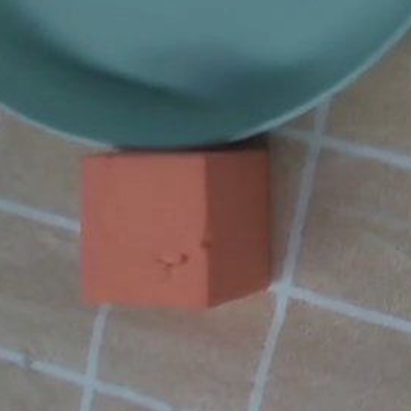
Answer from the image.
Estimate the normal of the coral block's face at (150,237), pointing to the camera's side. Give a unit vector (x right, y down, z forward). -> [-0.43, 0.09, -0.90]
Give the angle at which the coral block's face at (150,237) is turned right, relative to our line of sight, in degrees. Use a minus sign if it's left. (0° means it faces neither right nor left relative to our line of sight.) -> -28
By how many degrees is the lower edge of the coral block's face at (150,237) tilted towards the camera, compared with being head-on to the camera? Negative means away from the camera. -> -7
